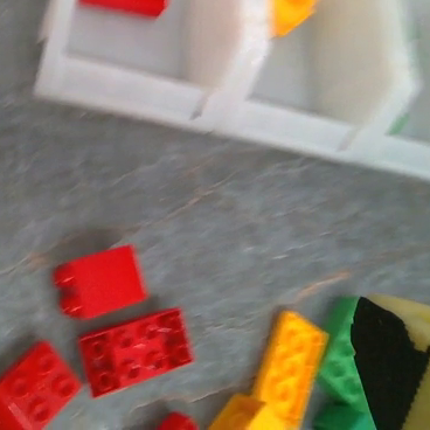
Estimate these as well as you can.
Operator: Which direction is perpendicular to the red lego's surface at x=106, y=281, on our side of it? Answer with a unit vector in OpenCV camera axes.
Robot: [0.52, -0.19, -0.84]
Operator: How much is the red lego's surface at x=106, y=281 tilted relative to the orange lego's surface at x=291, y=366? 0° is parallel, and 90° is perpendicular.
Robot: 5°
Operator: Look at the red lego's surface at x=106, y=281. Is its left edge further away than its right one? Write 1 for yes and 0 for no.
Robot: 0
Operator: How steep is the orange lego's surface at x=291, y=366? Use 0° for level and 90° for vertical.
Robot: 5°
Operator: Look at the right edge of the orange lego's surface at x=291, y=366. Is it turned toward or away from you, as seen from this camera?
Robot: away
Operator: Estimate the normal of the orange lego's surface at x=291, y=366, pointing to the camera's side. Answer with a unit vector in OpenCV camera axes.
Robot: [0.44, -0.18, -0.88]
